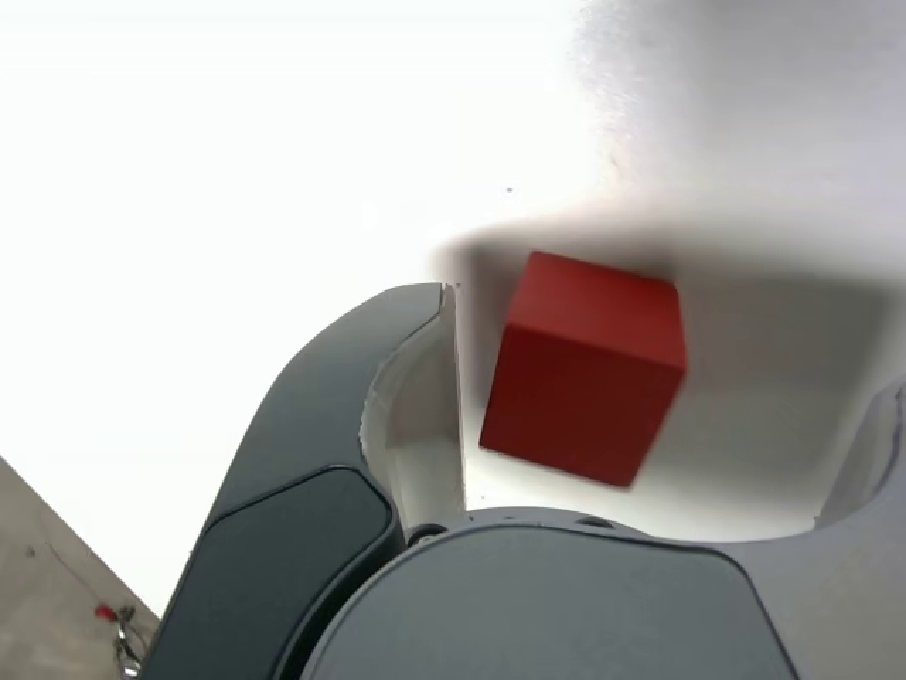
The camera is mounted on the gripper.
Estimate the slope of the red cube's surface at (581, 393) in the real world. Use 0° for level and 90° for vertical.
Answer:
15 deg
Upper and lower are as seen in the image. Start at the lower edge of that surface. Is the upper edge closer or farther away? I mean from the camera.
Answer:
closer
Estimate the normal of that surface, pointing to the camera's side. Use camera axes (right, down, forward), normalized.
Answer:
[-0.25, 0.31, -0.92]
